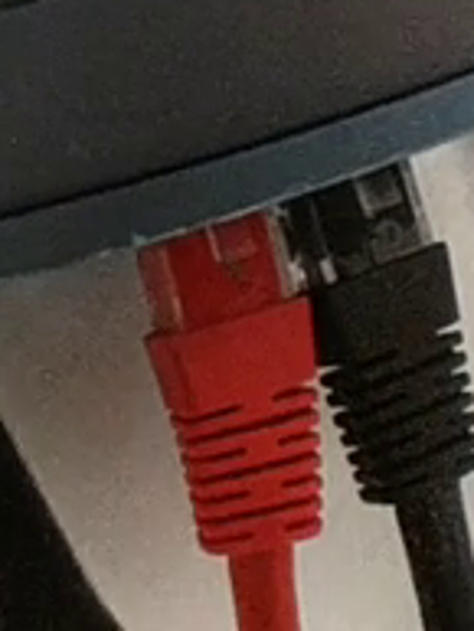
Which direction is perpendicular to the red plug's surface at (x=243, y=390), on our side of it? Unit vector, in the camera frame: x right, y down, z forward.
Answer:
[0.23, 0.11, -0.97]
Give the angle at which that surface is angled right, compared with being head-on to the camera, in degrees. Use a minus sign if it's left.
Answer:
14
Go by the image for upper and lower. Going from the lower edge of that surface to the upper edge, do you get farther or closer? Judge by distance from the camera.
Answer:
Closer.
